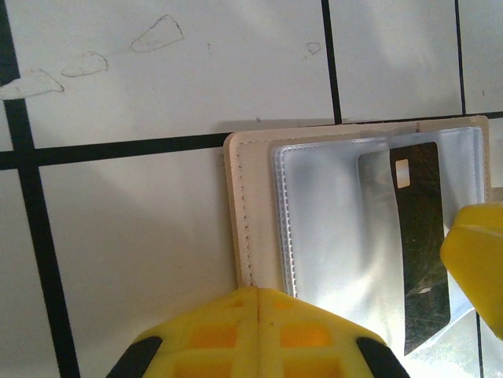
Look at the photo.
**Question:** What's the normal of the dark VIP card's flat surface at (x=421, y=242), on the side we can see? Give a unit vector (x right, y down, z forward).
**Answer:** [0.51, 0.02, -0.86]

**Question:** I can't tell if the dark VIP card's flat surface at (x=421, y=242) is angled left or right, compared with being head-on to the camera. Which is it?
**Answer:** right

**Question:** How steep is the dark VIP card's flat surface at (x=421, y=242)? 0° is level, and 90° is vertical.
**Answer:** 1°

